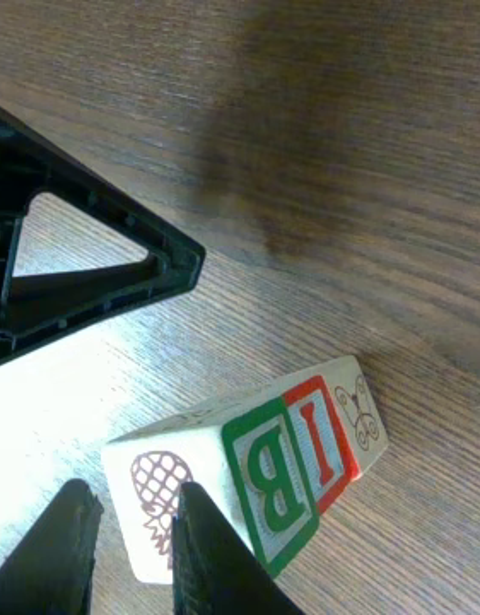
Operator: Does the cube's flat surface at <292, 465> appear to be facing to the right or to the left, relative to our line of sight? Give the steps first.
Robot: Normal (right, down, forward): x=0.83, y=-0.33, z=-0.44
Result: to the right
